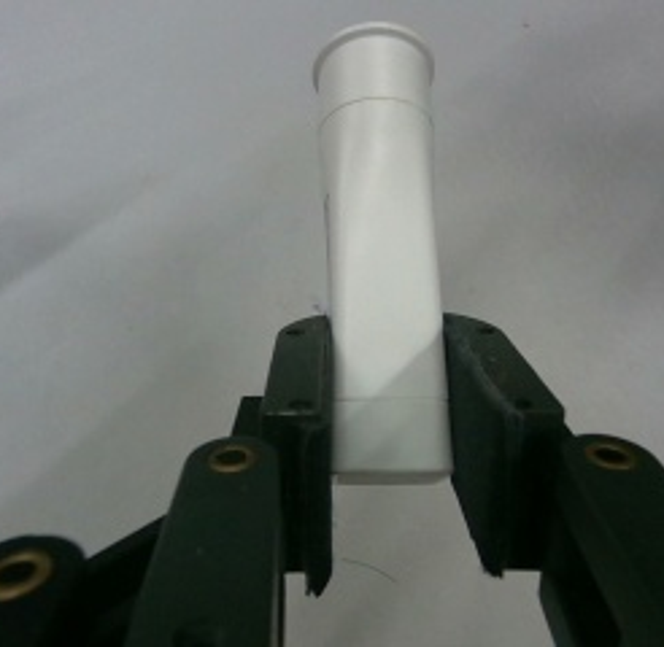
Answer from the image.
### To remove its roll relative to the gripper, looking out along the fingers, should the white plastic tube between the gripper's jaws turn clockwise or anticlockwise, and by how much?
turn it clockwise by 2°

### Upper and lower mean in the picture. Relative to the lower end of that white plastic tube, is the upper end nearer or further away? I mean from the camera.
further away

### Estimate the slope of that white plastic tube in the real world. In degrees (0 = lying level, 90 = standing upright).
13°

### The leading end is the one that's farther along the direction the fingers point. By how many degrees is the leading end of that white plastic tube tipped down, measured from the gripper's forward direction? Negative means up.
-54

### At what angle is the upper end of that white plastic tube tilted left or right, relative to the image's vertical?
left by 4°

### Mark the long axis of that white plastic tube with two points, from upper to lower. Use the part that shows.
(365, 24) and (395, 482)

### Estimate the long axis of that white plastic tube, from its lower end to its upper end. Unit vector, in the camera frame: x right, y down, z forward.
x=-0.03, y=-0.95, z=0.32

